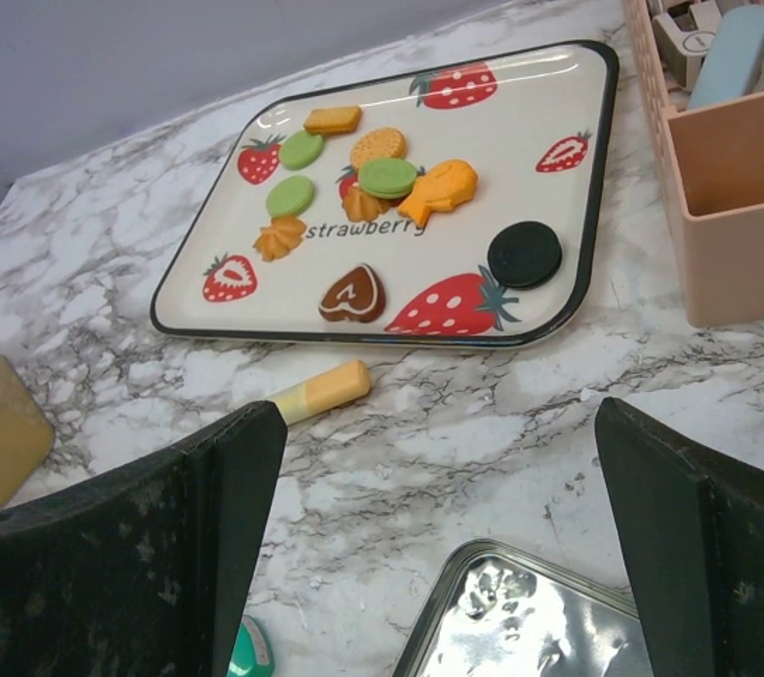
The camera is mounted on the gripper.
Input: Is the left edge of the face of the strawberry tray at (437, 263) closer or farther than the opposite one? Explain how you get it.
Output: Normal (right, down, forward): x=-0.45, y=-0.48, z=-0.75
Result: farther
